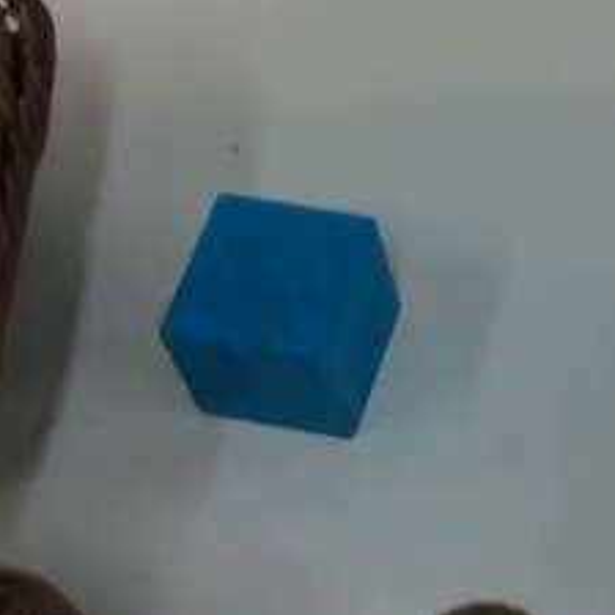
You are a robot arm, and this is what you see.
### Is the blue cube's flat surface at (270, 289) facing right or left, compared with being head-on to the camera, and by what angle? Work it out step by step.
Normal (right, down, forward): (-0.17, -0.52, -0.83)
Result: 13 degrees left

